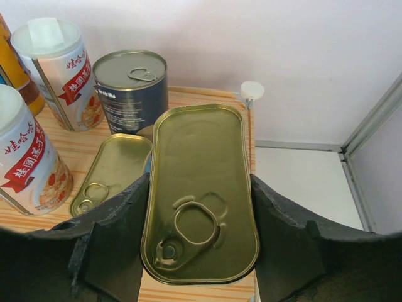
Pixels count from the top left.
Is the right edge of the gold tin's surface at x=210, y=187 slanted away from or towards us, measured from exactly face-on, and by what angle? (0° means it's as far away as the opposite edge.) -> 5° towards.
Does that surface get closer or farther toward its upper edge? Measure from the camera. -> Farther.
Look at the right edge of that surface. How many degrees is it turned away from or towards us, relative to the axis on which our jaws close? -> 7° towards.
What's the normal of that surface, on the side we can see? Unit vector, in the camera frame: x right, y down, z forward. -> x=-0.11, y=-0.54, z=-0.83
